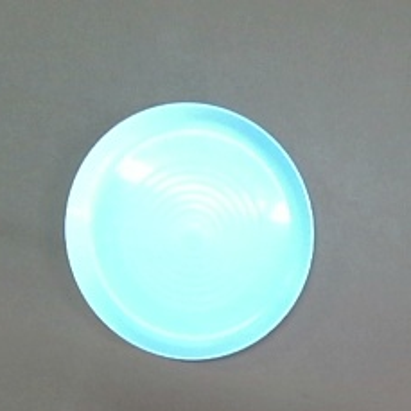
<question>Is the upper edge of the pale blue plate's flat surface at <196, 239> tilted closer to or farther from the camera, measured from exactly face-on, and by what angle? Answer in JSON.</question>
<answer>{"direction": "farther", "degrees": 2}</answer>
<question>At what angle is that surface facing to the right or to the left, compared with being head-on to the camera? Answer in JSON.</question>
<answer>{"direction": "left", "degrees": 6}</answer>
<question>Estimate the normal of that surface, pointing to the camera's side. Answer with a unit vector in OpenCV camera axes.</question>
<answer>x=-0.09, y=-0.08, z=-0.99</answer>
